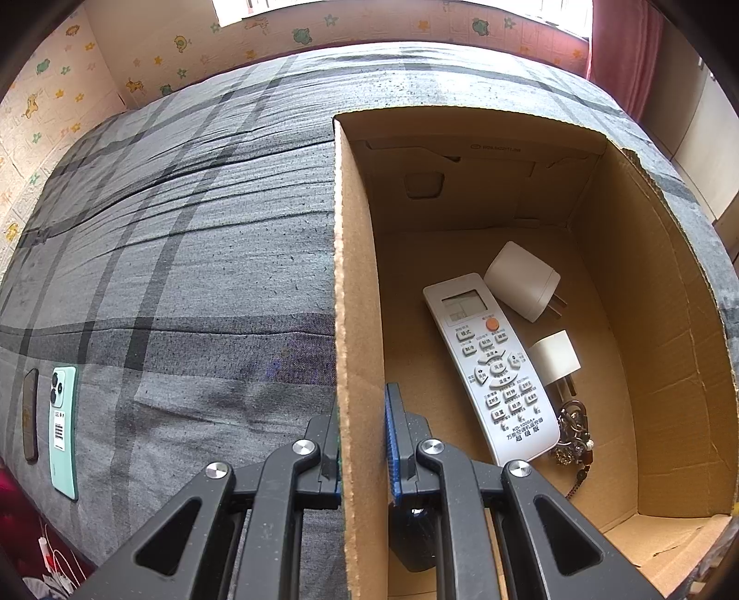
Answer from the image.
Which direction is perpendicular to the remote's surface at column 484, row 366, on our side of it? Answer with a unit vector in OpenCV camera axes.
[-0.14, -0.56, -0.82]
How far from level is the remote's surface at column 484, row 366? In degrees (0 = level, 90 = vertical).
8 degrees
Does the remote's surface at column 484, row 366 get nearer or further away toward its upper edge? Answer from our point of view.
further away
